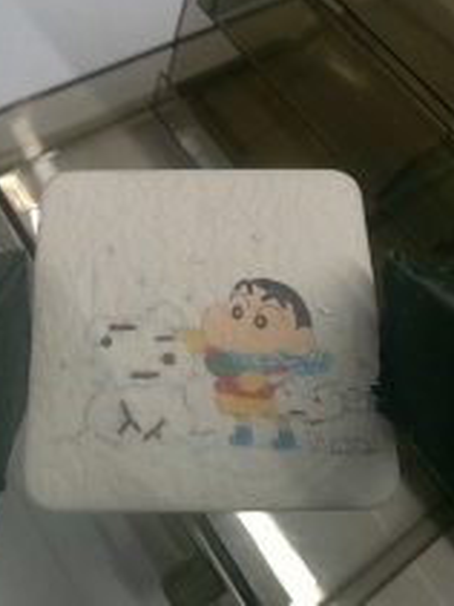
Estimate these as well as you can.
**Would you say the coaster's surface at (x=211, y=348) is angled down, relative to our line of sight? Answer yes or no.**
No

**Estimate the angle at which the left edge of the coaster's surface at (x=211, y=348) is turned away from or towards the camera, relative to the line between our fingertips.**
1 degree away

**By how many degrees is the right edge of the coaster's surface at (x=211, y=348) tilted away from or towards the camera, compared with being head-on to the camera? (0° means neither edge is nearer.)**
5 degrees away

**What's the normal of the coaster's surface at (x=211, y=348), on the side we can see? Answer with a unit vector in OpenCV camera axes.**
[0.11, -0.29, -0.95]

